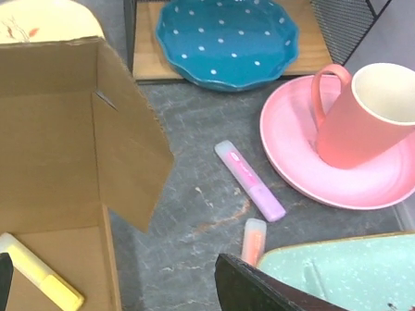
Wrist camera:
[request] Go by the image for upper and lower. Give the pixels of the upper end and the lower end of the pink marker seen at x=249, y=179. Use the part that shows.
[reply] x=219, y=142 and x=280, y=218
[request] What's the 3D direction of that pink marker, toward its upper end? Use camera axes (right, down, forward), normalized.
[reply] [-0.55, -0.73, 0.41]
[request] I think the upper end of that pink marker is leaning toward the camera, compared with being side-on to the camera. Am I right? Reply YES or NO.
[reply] NO
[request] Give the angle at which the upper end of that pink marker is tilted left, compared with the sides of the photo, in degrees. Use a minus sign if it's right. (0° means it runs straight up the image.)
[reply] 39
